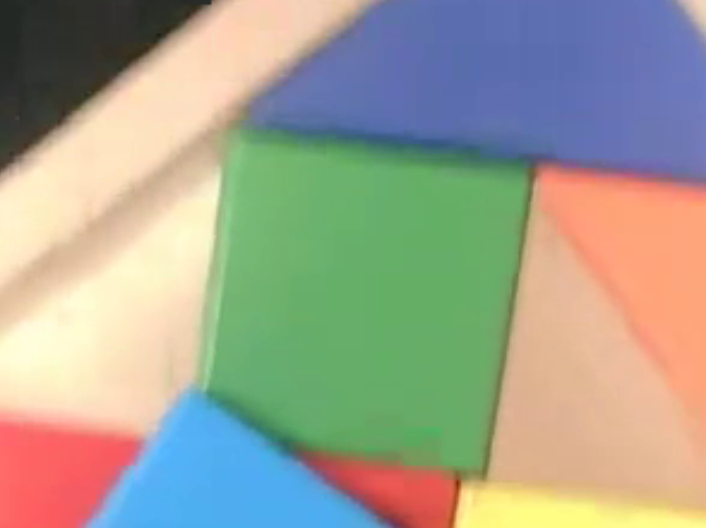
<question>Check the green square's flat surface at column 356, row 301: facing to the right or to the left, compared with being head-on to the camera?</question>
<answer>To the right.</answer>
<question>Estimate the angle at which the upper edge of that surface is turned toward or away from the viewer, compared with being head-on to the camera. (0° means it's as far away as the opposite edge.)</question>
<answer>5 degrees away from the viewer.</answer>
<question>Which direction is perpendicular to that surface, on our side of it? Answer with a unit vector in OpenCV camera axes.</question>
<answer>(0.14, -0.11, -0.98)</answer>
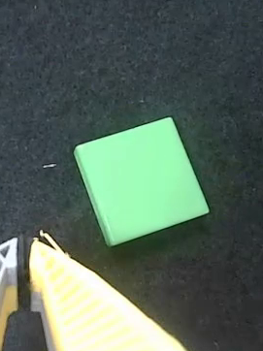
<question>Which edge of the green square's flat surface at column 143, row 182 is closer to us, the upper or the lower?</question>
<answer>The lower edge.</answer>
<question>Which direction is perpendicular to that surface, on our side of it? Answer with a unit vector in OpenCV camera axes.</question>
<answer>(0.22, -0.18, -0.96)</answer>
